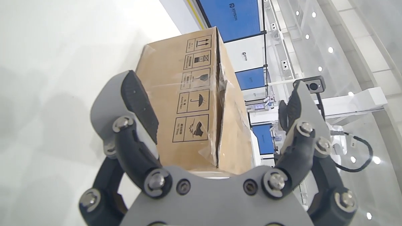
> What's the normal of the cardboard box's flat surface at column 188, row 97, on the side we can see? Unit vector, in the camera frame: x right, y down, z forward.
x=-0.35, y=-0.35, z=-0.87
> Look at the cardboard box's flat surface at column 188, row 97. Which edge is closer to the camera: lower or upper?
lower
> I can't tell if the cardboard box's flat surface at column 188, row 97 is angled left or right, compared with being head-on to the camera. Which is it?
left
